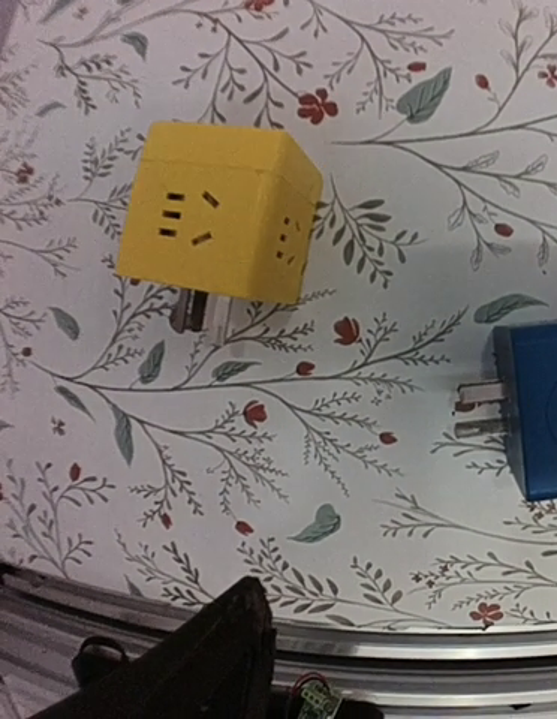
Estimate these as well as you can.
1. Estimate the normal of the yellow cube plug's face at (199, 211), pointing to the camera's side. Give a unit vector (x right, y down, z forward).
(-0.31, 0.06, -0.95)
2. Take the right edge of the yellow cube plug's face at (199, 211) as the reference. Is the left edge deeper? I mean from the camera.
yes
